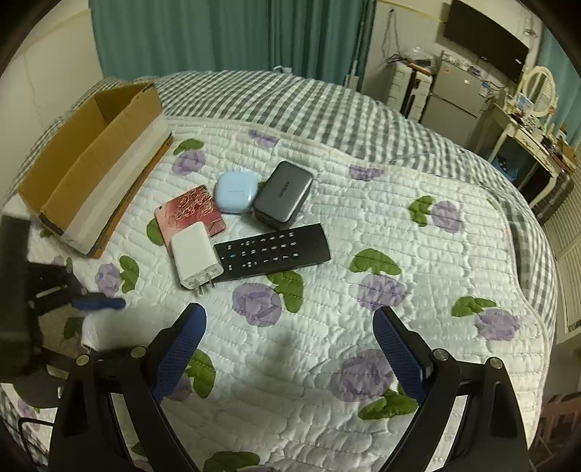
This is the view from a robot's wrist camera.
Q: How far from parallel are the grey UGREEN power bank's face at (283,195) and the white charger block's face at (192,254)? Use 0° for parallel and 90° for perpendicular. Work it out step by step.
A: Normal (right, down, forward): x=0.03, y=-0.25, z=-0.97
Other normal: x=-0.04, y=-0.45, z=-0.89
Result: 13 deg
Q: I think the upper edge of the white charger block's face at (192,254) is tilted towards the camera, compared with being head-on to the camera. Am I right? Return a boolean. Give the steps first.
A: Normal (right, down, forward): x=-0.04, y=-0.45, z=-0.89
Result: false
